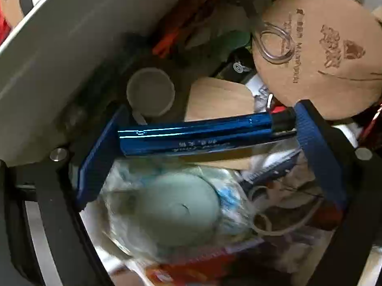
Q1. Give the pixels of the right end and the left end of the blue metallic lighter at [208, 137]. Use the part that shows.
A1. [296, 122] and [119, 143]

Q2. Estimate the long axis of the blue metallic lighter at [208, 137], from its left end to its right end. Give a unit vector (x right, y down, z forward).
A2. x=0.99, y=-0.11, z=0.07

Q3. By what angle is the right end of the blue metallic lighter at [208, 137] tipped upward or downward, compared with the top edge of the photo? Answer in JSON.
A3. {"direction": "up", "degrees": 7}

